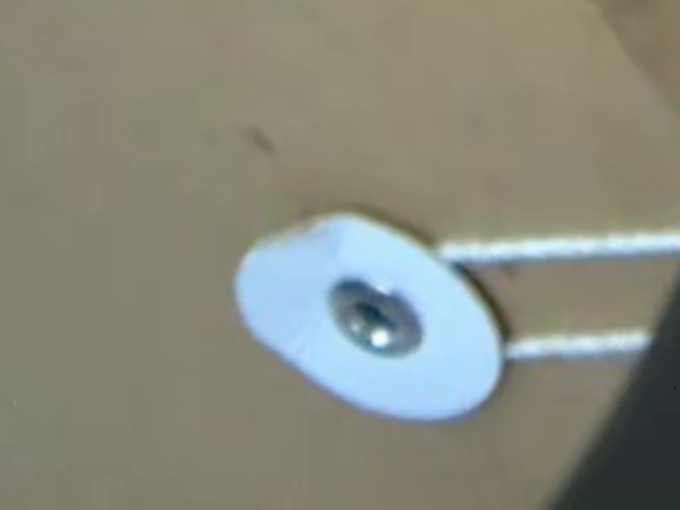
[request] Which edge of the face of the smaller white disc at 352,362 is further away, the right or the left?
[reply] the left edge
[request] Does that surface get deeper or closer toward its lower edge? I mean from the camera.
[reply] deeper
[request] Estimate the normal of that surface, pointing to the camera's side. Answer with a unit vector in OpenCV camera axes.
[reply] [-0.49, 0.74, -0.46]
